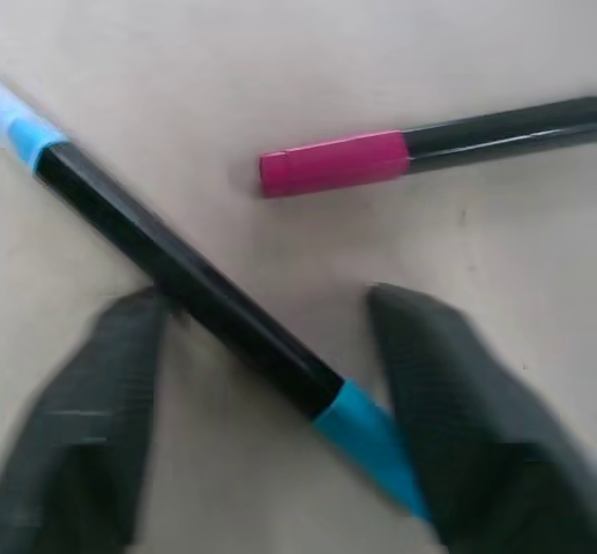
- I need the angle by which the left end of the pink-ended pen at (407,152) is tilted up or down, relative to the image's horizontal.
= Down by 11 deg
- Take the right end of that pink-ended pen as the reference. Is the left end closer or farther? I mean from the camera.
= Closer
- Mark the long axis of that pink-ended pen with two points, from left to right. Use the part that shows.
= (260,179) and (596,116)
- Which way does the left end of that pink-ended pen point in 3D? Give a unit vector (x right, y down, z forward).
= [-0.97, 0.19, -0.17]
